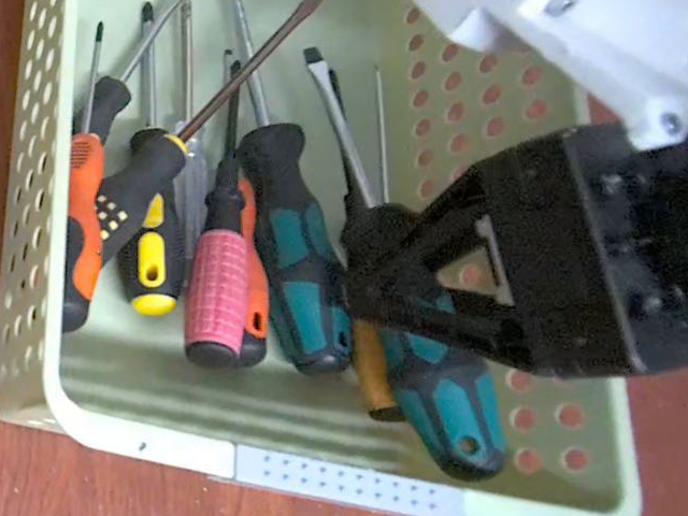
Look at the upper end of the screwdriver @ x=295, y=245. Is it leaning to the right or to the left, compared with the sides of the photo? left
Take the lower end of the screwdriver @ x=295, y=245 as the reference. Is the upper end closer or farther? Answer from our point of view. farther
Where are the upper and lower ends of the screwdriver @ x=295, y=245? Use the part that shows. x=265, y=122 and x=326, y=372
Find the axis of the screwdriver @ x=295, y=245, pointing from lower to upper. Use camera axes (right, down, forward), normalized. x=-0.21, y=-0.93, z=0.31
